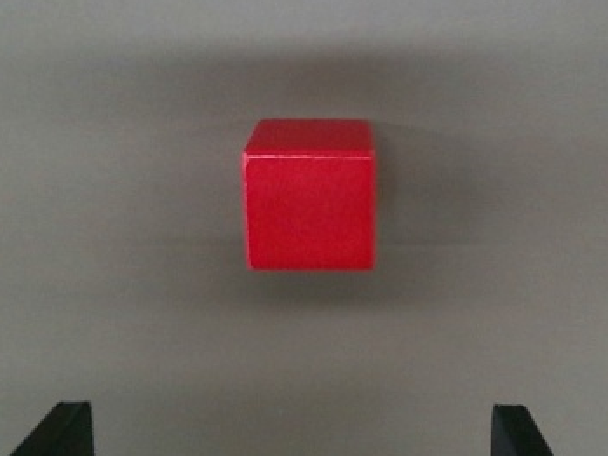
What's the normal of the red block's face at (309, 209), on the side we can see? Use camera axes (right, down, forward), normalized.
x=0.01, y=0.36, z=-0.93
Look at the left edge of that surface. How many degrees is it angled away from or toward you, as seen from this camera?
Toward by 1 deg.
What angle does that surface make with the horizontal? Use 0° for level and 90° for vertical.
4 deg.
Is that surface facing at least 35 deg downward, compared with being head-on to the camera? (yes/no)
No.
